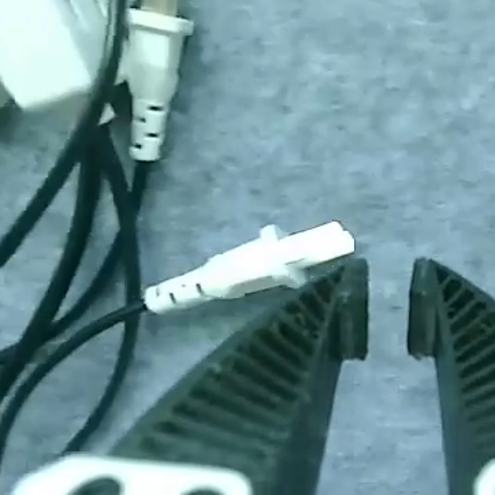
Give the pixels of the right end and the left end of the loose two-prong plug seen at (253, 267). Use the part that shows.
(351, 232) and (145, 305)
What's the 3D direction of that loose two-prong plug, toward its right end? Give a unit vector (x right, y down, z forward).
[0.87, -0.30, -0.39]
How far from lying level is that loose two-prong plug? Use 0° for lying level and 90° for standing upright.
5°.
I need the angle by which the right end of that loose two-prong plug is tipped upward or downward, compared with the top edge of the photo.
19° upward.
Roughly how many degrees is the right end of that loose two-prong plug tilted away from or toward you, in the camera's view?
24° toward me.
